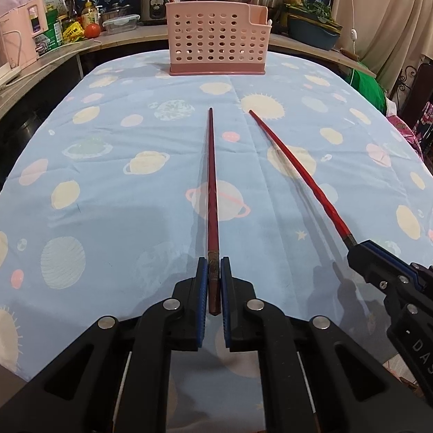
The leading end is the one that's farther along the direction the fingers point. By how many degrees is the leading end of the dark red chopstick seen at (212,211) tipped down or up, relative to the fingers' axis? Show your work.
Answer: Ends: upper (210,107); lower (214,315)
Axis, lower to upper (right, down, forward): (-0.03, -0.80, 0.61)
Fingers: (-0.02, -0.30, 0.95)
Result: up by 35°
